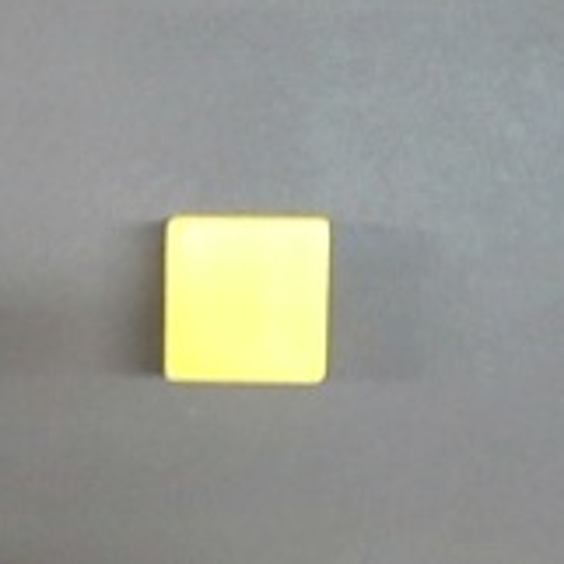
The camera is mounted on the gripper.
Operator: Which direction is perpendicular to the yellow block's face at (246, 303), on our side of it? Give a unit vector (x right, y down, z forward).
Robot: [0.04, 0.04, -1.00]
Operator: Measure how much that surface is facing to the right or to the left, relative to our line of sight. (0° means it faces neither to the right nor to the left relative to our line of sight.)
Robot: 1° right
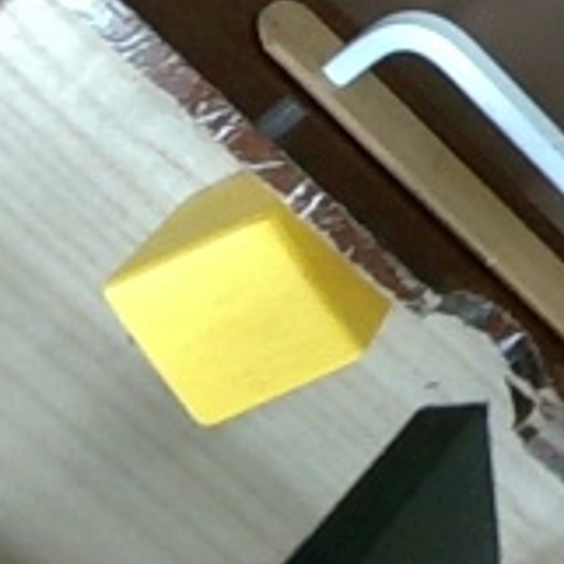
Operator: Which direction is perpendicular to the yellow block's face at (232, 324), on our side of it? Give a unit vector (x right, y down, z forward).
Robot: [-0.31, 0.51, -0.80]
